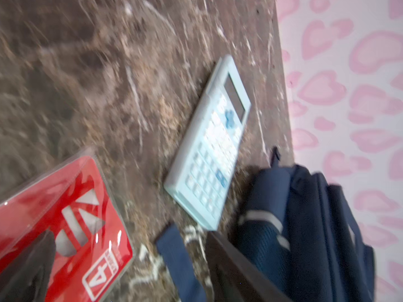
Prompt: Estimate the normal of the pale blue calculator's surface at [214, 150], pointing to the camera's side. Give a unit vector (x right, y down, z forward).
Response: x=0.86, y=0.02, z=-0.51

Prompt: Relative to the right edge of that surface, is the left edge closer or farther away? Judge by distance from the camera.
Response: Closer.

